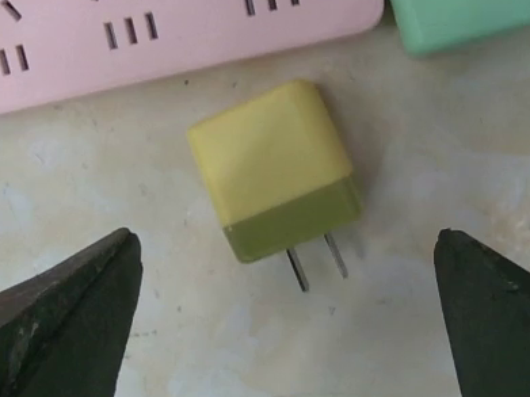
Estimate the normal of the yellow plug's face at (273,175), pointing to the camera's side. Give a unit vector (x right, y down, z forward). (-0.22, 0.14, -0.97)
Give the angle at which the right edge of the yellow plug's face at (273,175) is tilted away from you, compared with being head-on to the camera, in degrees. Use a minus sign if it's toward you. -12
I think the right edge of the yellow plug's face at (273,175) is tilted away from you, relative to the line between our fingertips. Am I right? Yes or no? No.
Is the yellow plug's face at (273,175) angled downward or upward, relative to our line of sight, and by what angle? Downward by 6 degrees.
